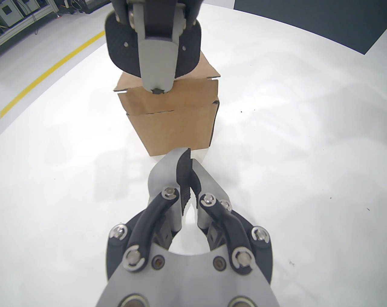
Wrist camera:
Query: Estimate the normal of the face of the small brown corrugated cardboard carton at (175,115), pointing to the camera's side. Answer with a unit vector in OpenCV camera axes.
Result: (0.17, 0.80, -0.58)
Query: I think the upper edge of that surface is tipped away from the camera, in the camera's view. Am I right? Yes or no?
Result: No.
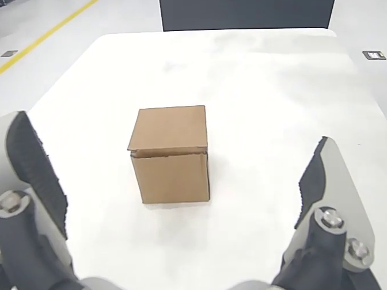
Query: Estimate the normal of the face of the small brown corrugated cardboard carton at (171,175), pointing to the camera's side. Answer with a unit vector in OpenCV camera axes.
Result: (0.02, 0.67, -0.75)
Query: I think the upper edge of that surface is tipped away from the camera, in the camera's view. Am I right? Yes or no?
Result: No.
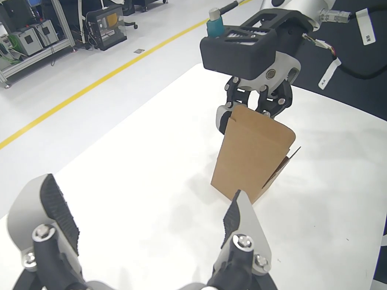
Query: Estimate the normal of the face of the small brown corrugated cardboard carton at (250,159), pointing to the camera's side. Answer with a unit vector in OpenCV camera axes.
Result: (-0.68, 0.46, -0.56)
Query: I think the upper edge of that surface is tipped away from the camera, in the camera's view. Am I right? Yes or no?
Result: No.
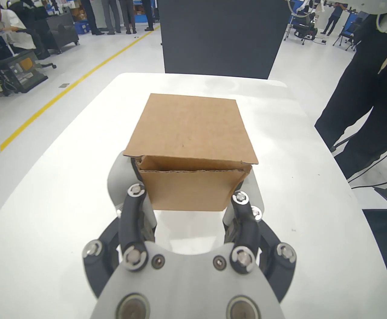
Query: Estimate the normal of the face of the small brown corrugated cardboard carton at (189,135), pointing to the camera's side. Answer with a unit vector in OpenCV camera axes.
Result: (0.09, -0.65, -0.76)
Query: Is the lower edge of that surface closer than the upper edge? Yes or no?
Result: Yes.
